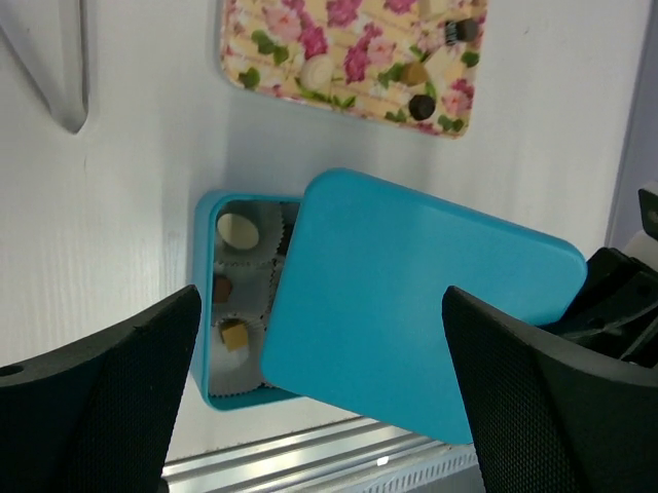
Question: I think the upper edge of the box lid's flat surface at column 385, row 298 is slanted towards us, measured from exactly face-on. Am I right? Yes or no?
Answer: Yes

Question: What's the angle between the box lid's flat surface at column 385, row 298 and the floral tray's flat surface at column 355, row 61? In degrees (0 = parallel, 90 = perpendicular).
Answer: 30 deg

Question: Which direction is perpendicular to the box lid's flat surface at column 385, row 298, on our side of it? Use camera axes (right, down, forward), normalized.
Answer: [-0.01, 0.29, -0.96]

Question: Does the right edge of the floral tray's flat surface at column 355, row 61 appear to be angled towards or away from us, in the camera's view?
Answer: Away

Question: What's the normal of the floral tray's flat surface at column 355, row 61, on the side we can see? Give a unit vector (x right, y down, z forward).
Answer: [0.49, 0.19, -0.85]

